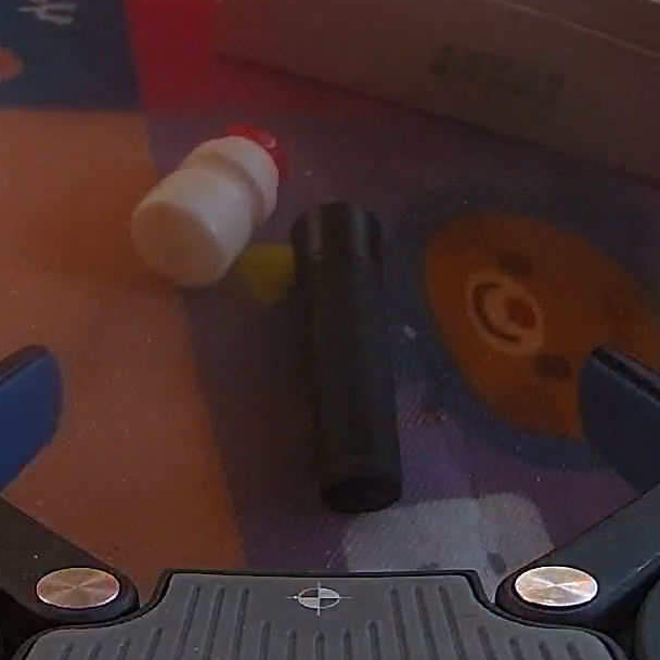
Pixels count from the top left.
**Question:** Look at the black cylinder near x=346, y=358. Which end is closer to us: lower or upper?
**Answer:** The lower end.

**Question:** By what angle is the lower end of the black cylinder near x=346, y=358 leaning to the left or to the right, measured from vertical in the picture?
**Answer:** 7° to the right.

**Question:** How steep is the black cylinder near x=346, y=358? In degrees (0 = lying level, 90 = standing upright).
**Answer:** 3°.

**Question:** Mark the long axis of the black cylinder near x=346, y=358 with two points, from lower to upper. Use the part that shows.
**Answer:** x=364, y=511 and x=327, y=203

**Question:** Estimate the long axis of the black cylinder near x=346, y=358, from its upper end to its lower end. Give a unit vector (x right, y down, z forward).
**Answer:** x=0.09, y=0.81, z=-0.57

